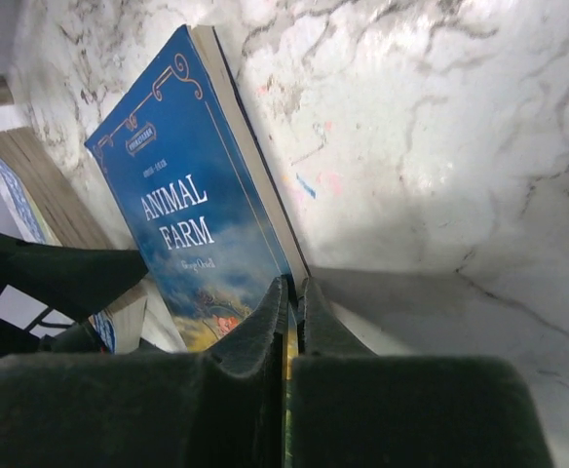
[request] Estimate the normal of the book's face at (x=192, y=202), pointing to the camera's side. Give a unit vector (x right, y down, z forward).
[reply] [-0.68, 0.41, -0.61]
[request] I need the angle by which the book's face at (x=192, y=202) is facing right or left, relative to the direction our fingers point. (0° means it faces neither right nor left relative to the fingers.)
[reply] 41 degrees left
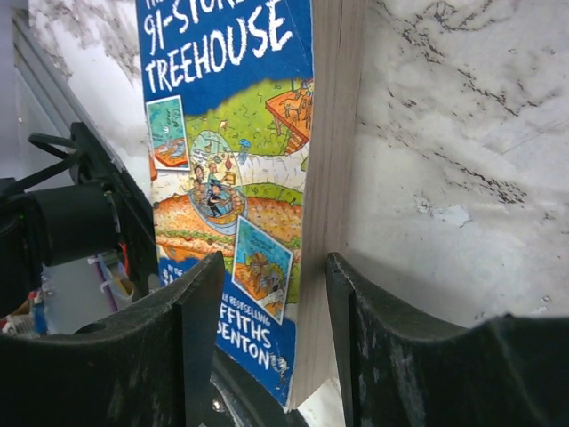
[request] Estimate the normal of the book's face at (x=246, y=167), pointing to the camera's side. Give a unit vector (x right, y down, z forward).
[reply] [-0.71, 0.21, -0.67]
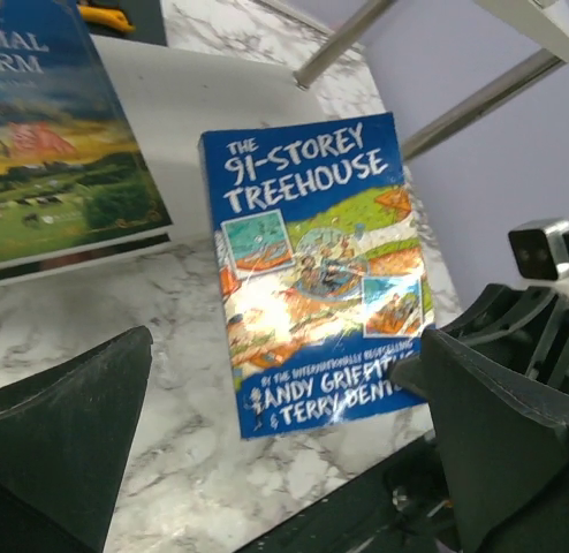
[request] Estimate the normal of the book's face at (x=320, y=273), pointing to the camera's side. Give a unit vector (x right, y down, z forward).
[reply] [0.05, -0.22, -0.97]
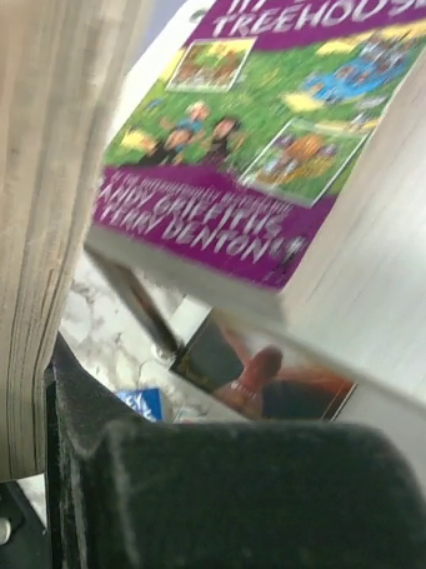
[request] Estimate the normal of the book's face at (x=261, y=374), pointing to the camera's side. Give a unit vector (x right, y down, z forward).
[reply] [-0.22, -0.47, -0.86]
